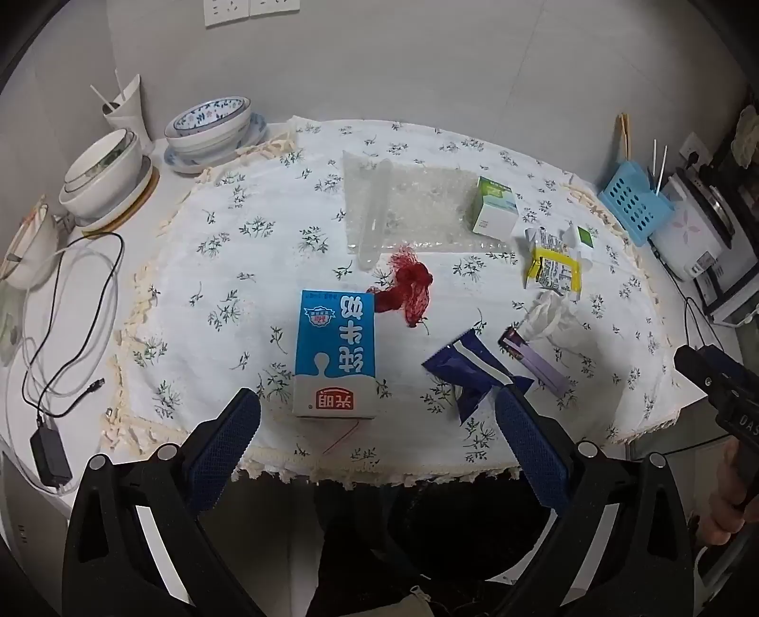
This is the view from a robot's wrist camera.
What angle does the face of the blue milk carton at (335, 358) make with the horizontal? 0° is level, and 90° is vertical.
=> 2°.
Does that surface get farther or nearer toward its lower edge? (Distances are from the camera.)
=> Nearer.
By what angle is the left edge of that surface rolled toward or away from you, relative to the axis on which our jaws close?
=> 7° toward.
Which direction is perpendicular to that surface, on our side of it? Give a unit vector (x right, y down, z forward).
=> (0.15, -0.46, -0.88)
